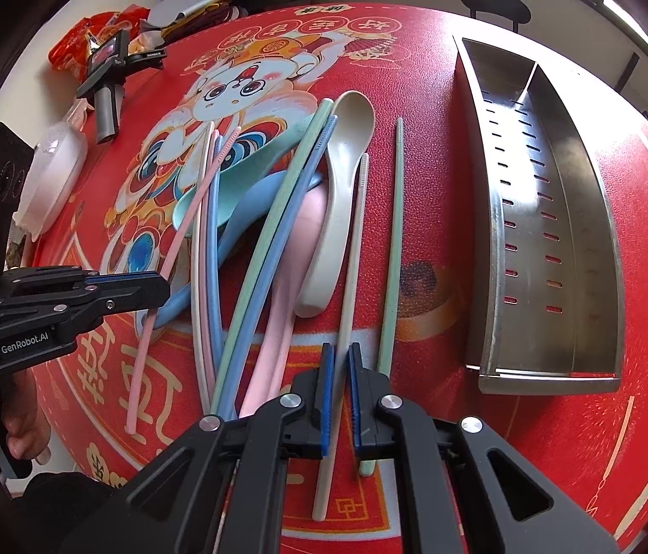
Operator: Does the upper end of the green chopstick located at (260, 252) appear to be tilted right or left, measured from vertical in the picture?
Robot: Right
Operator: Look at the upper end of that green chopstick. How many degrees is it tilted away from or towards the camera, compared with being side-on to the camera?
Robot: Away from the camera by 9°
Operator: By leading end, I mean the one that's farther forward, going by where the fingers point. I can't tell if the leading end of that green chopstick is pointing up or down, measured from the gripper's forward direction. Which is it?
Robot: Up
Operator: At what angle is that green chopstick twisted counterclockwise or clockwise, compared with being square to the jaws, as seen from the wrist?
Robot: Clockwise by 20°
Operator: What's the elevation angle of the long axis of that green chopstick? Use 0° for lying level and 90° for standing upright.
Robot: 5°
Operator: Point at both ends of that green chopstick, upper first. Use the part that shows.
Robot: (330, 99) and (213, 413)
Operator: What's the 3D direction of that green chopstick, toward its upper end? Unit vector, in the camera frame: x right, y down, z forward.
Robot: x=0.33, y=-0.94, z=0.09
